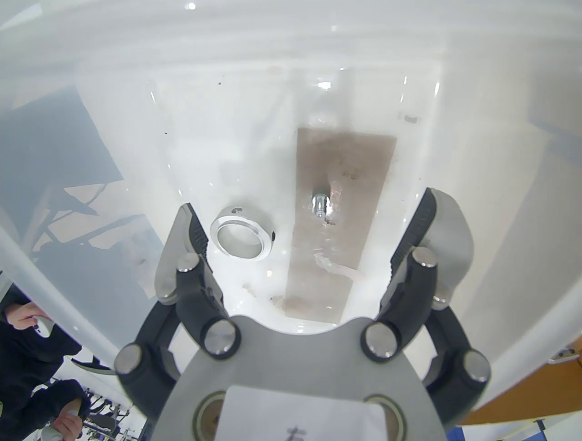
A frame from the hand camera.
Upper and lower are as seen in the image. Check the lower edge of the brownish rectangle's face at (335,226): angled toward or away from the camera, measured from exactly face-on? away
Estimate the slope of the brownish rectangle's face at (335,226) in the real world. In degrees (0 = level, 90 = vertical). 0 deg
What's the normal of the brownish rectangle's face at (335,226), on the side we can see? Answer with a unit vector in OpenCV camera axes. [-0.11, 0.63, -0.77]
